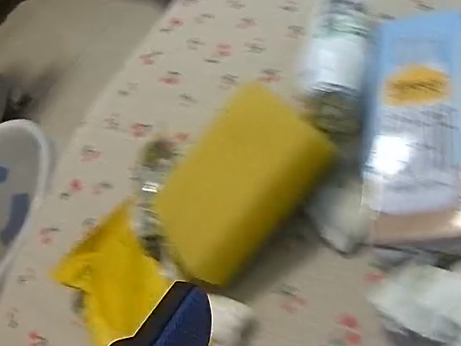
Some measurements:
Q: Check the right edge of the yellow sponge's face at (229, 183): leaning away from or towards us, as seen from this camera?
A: towards us
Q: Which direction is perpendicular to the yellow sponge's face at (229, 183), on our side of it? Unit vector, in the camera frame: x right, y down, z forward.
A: [-0.60, -0.39, -0.69]
